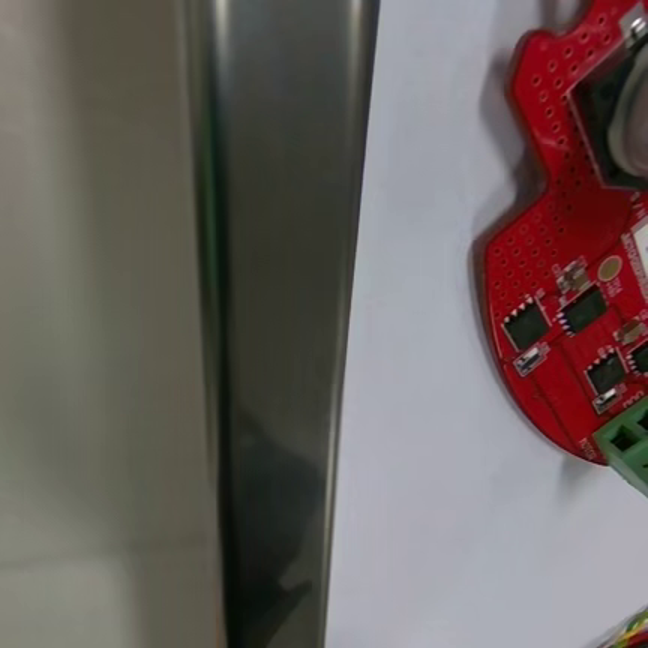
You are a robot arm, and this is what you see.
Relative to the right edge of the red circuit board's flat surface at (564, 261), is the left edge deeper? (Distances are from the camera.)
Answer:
No
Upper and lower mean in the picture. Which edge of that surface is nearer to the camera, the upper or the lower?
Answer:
The upper edge
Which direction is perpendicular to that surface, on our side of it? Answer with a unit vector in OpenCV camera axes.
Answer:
(0.29, 0.29, -0.91)
